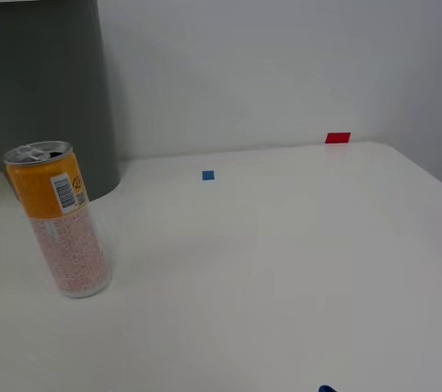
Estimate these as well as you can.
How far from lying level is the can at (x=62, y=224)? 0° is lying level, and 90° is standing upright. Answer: 88 degrees
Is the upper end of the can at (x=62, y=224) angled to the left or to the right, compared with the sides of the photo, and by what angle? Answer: left by 21 degrees
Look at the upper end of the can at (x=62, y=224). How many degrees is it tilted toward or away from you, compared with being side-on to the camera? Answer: toward by 27 degrees
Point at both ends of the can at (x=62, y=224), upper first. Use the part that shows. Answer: (x=32, y=143) and (x=90, y=295)
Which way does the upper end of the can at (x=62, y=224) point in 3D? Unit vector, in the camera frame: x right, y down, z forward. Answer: (-0.06, -0.90, -0.43)
